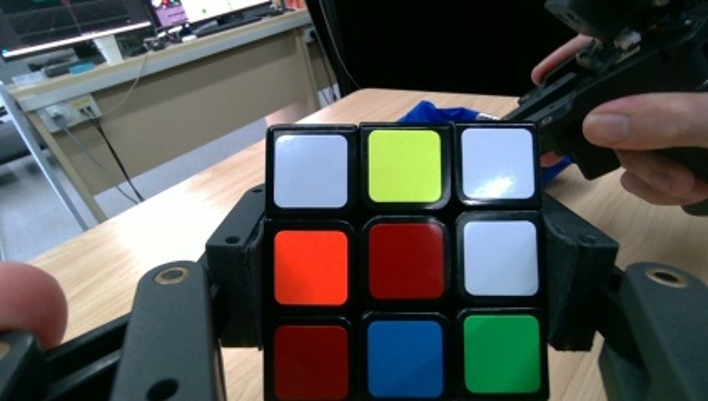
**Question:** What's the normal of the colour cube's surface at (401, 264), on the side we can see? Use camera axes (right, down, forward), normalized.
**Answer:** (-0.03, -0.06, -1.00)

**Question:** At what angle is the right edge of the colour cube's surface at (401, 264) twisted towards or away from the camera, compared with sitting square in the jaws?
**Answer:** towards by 2°

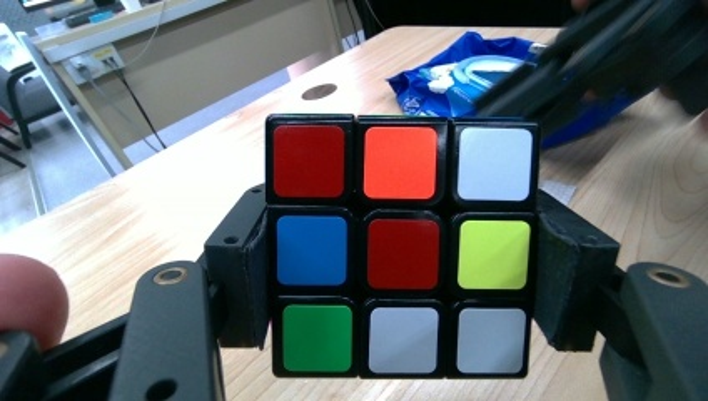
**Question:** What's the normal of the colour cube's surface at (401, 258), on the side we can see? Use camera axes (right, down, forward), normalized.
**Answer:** (-0.02, 0.06, -1.00)

